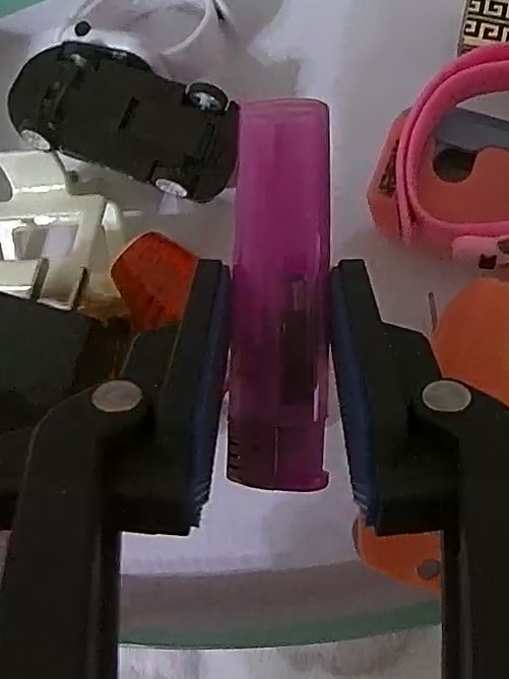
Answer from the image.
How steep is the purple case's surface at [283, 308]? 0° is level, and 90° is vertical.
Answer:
12 deg.
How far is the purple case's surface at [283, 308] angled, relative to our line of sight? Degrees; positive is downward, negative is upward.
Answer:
1
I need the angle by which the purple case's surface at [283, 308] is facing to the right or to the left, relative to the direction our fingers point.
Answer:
To the left by 6 deg.
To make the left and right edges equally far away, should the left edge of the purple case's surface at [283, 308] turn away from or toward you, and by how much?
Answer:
Turn it toward me by 4 deg.
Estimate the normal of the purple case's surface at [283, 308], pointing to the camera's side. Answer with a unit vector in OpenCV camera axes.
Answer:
x=-0.11, y=0.06, z=-0.99
